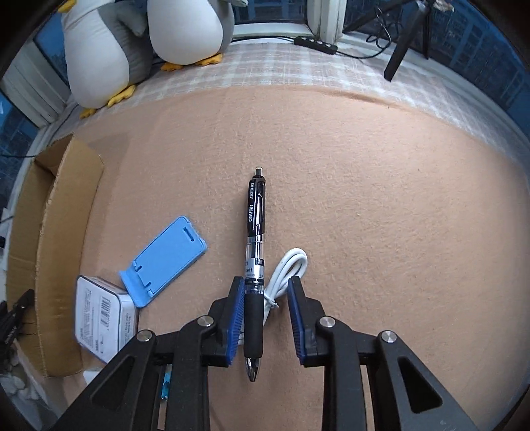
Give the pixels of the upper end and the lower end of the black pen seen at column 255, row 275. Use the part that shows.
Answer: column 258, row 167 and column 253, row 381
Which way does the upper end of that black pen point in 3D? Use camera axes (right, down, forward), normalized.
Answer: x=0.01, y=-0.91, z=0.40
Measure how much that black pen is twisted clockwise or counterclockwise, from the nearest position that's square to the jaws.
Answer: 1° clockwise
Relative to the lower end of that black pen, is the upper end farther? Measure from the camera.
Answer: yes
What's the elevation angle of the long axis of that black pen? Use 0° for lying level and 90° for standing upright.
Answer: 5°
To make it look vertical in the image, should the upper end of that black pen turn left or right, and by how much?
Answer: turn it 1° left
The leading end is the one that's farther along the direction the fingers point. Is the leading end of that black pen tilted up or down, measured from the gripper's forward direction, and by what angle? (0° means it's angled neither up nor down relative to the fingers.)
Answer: 56° up
